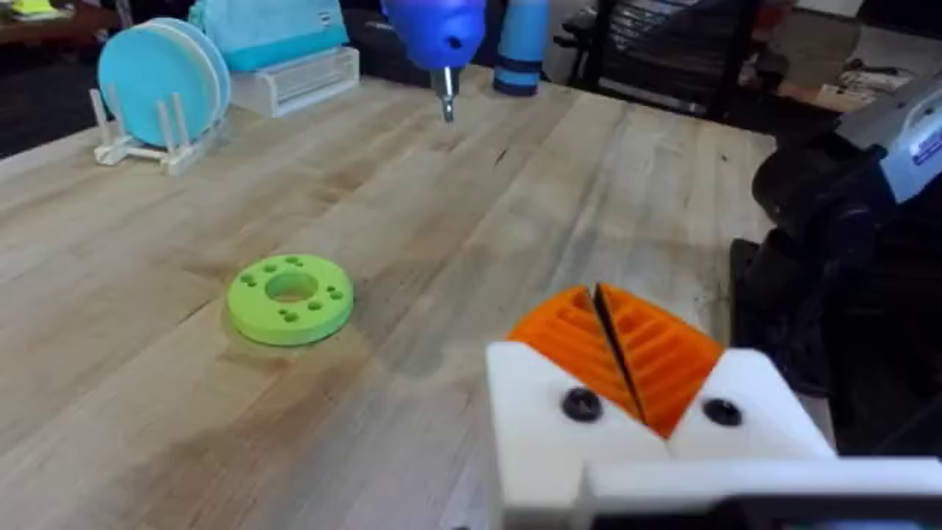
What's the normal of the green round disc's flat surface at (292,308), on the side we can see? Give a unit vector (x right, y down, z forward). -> (0.12, -0.79, -0.60)
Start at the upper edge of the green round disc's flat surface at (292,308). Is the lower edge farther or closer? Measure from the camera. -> closer
